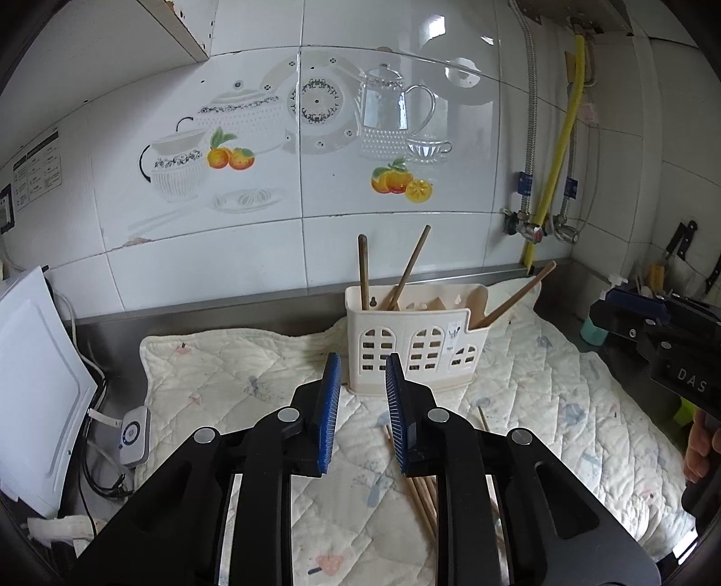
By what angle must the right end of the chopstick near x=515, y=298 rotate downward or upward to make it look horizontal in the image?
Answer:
turn it 40° down
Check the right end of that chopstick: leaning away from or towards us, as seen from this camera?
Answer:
towards
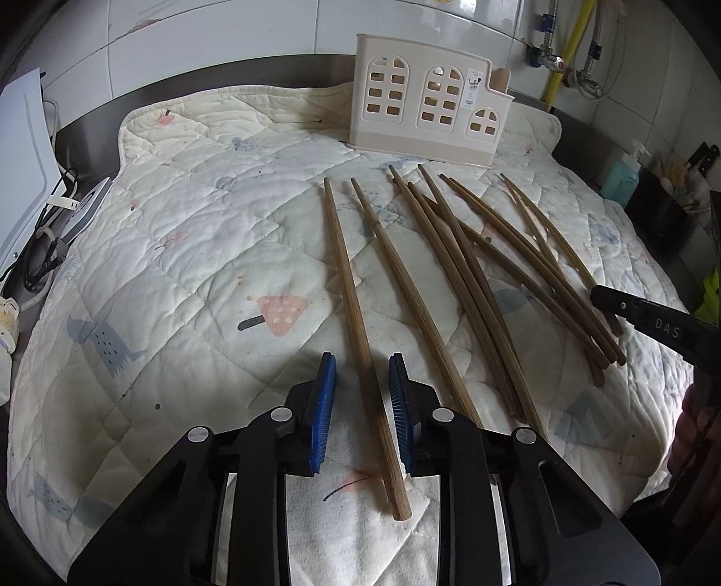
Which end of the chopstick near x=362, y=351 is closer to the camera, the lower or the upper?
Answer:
lower
